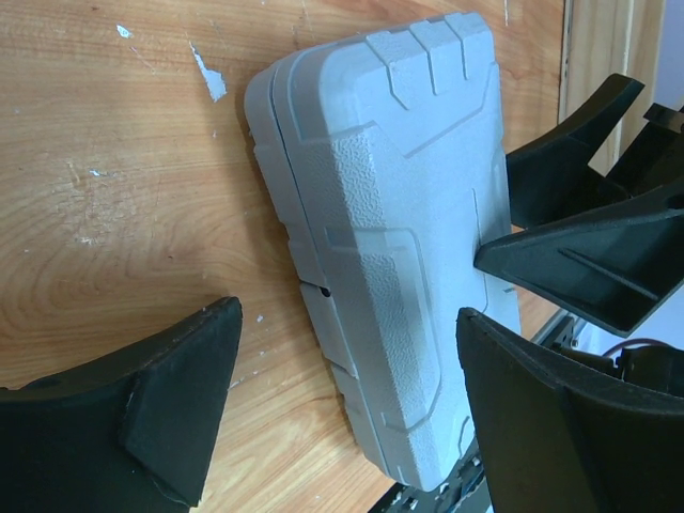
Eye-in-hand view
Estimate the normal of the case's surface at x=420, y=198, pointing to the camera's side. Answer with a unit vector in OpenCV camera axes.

[0.73, 0.11, -0.67]

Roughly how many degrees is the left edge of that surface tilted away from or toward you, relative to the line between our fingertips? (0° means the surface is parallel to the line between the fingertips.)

toward me by 49 deg

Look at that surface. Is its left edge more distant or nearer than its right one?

nearer

